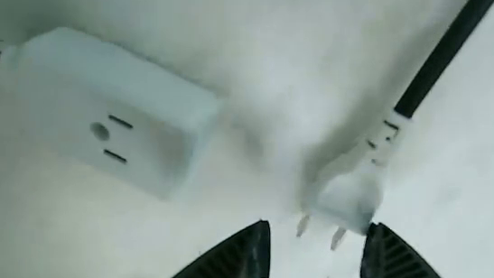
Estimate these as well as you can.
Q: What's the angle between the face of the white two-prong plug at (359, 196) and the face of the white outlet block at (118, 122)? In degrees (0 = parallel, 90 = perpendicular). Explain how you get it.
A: Normal (right, down, forward): (-0.22, 0.35, -0.91)
Other normal: (-0.27, 0.47, -0.84)
Result: 8 degrees
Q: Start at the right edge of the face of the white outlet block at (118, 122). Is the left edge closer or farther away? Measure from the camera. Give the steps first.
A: Normal (right, down, forward): (-0.27, 0.47, -0.84)
Result: Farther away
